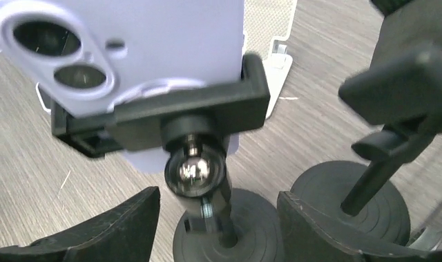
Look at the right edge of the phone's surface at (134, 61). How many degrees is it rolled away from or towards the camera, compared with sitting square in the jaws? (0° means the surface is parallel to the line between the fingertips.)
15 degrees away

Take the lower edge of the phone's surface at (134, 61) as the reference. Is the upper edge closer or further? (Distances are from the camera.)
closer

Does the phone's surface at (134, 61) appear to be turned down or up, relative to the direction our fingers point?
down

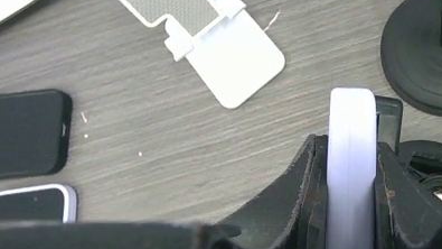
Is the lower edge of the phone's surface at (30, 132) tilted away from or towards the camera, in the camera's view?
towards

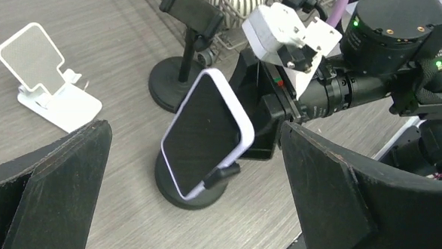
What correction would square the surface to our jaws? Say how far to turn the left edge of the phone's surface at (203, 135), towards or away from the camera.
turn it 57 degrees towards the camera

